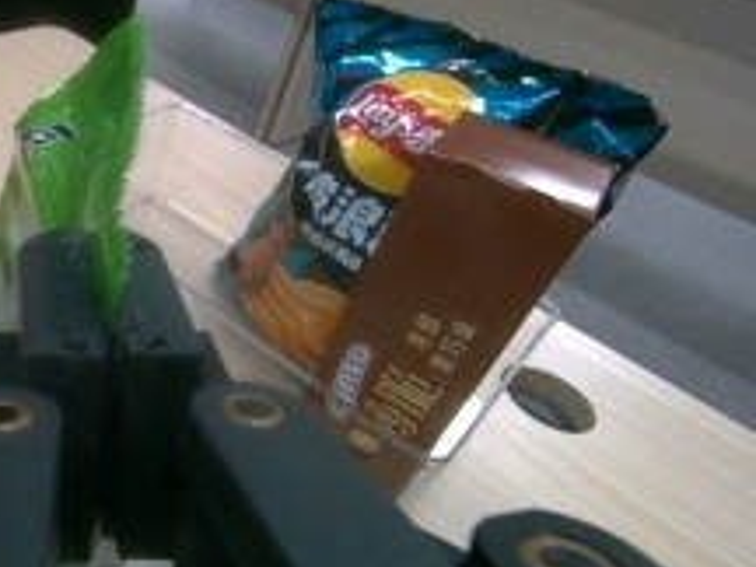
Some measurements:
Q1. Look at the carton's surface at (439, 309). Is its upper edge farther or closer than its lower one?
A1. closer

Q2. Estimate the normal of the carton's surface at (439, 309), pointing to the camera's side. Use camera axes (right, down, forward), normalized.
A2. x=-0.32, y=0.44, z=-0.84

